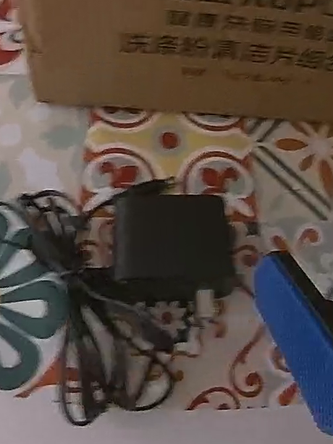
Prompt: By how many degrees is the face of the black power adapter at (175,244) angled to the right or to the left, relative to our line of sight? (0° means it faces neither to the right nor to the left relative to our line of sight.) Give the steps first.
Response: Normal (right, down, forward): [0.10, -0.48, -0.87]
Result: 7 degrees to the right.

